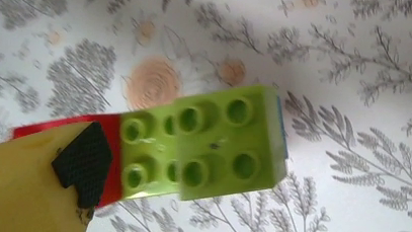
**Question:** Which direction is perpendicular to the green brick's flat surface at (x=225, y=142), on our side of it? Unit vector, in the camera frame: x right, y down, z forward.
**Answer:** (-0.29, -0.10, -0.95)

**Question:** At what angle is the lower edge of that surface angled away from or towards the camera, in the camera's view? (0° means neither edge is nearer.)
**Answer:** 2 deg towards the camera.

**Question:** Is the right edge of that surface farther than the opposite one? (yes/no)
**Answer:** No.

